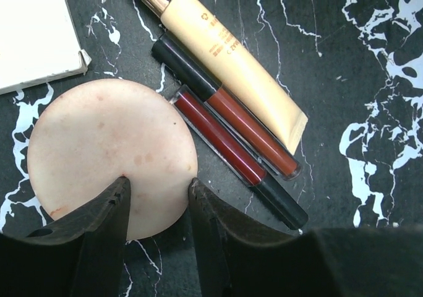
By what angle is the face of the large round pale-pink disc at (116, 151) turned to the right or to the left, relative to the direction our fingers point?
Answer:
2° right
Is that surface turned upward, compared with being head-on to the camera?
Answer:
No
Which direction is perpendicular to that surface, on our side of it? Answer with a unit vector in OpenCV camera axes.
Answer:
(0.21, 0.17, -0.96)
